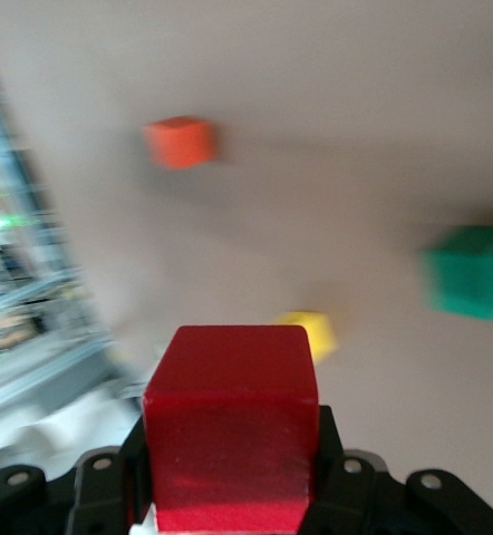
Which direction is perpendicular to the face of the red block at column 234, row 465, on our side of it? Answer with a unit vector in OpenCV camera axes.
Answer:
[-0.06, 0.20, -0.98]
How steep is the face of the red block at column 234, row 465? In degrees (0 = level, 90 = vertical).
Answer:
52°
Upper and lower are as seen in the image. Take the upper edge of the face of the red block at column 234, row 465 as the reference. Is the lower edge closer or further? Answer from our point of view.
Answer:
further
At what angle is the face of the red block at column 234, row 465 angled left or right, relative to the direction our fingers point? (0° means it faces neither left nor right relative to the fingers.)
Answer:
left by 1°
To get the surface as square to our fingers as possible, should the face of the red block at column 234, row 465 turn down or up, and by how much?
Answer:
turn it up by 5°
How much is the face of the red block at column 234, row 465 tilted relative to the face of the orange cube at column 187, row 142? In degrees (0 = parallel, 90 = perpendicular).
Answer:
45°
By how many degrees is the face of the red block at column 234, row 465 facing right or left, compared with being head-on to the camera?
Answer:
left by 5°
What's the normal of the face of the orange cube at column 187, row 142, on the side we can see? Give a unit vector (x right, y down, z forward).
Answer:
[0.64, 0.33, -0.69]
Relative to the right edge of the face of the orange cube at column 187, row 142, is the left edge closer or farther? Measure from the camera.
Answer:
closer
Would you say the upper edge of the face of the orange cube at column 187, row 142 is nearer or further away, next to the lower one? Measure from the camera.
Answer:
nearer
